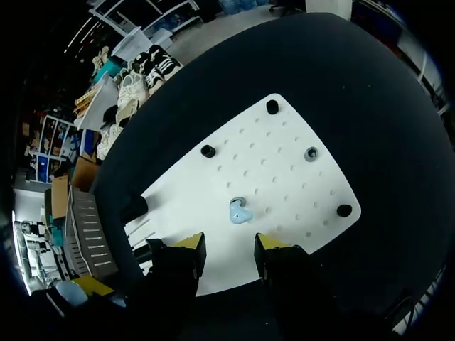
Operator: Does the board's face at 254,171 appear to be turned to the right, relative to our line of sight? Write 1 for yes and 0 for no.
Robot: 0
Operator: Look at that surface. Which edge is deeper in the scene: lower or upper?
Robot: Upper.
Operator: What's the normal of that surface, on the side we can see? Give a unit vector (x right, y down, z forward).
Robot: x=-0.34, y=-0.16, z=-0.92
